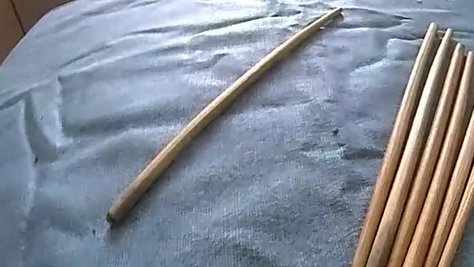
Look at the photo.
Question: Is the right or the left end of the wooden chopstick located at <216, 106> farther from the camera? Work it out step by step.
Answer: Ends: right <341, 8>; left <109, 222>
Axis, left to right (right, down, forward): [0.55, -0.60, 0.58]
Result: The right end

